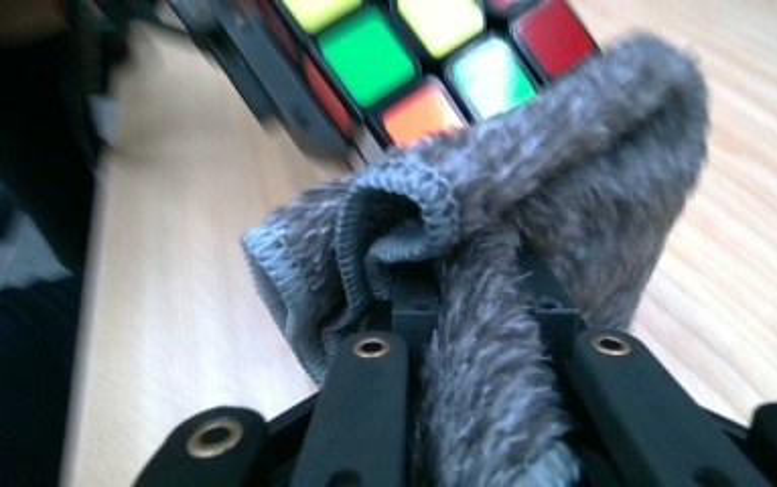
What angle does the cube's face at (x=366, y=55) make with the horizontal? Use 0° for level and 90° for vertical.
38 degrees

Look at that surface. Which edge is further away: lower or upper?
Upper

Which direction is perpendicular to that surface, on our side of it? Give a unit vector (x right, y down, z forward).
[0.11, -0.08, -0.99]

